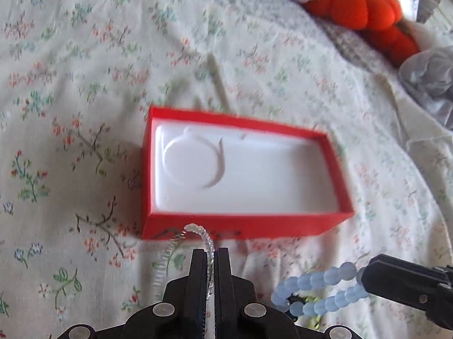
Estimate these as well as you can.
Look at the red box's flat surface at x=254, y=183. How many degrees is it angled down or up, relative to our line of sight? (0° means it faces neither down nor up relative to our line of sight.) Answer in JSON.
{"direction": "up", "degrees": 32}
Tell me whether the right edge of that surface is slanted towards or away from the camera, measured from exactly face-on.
away
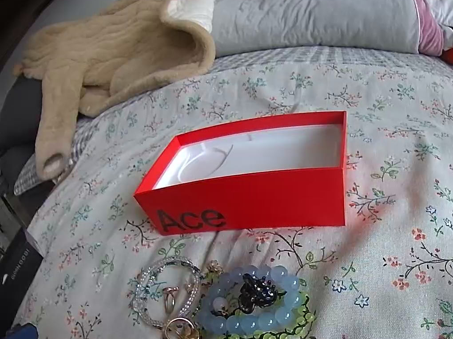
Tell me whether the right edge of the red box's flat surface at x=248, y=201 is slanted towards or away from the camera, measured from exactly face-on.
towards
